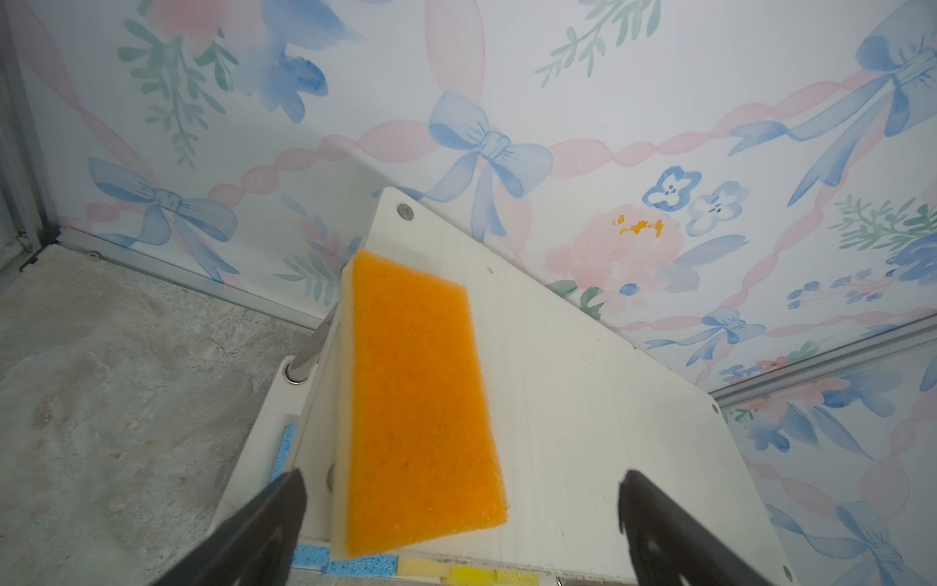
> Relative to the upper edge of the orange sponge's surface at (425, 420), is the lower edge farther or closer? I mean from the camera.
closer
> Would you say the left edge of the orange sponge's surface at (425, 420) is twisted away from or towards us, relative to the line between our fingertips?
towards us
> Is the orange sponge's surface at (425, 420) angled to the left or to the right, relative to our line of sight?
to the right
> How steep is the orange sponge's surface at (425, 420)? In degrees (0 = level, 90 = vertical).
2°
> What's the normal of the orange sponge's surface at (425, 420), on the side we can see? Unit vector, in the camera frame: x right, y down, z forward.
(0.59, -0.52, -0.62)
